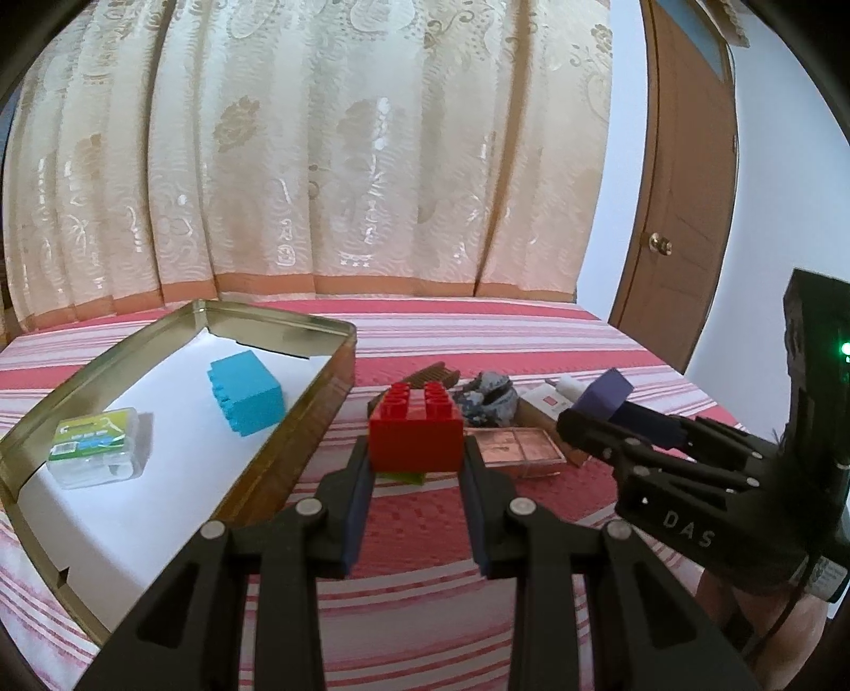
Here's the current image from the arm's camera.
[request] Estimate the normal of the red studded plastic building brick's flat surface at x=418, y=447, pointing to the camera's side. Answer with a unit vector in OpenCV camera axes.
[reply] x=0.05, y=0.07, z=-1.00
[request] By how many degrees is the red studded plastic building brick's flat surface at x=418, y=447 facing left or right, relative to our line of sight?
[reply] Right by 2°.
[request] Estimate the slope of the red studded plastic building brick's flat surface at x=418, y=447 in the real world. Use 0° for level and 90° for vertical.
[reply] 67°.
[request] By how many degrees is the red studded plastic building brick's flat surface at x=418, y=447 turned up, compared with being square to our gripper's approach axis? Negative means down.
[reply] 8
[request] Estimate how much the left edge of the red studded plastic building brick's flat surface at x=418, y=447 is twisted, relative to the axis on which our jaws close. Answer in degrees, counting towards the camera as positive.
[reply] 1
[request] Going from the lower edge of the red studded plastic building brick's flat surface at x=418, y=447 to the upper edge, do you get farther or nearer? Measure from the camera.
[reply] Nearer.
